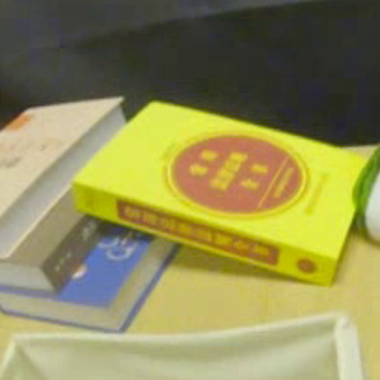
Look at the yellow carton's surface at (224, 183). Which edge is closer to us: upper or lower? lower
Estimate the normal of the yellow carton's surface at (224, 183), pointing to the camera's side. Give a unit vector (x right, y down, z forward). x=0.01, y=-0.75, z=-0.67
